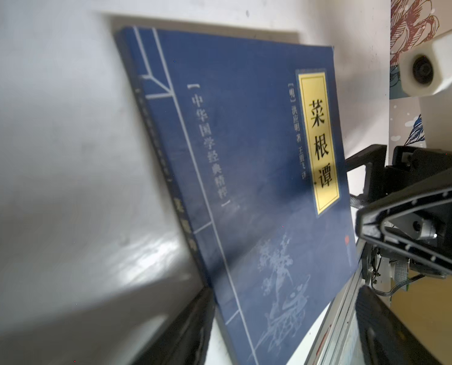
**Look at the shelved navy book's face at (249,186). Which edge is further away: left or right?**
right

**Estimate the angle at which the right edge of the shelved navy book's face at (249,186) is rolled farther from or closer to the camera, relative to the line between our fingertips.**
46 degrees farther

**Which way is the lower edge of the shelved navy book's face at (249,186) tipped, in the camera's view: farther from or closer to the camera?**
farther

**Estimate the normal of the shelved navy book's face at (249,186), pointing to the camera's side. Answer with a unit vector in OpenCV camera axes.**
x=0.51, y=0.10, z=-0.85

